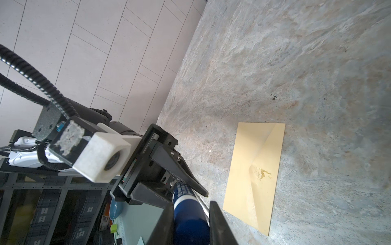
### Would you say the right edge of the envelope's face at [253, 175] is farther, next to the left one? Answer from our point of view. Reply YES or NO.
NO

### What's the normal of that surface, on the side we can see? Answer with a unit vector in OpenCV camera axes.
x=-0.69, y=-0.29, z=-0.66

